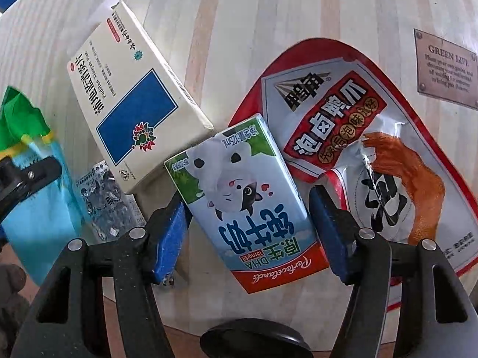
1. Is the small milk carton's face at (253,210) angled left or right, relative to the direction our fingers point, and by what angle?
Left by 4 degrees
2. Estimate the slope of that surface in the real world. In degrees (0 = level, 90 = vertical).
4 degrees
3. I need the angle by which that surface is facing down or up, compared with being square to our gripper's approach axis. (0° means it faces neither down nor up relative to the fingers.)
Up by 16 degrees
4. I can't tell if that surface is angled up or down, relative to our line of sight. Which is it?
Down
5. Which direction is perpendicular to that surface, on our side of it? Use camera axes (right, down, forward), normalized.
(-0.11, 0.19, -0.98)
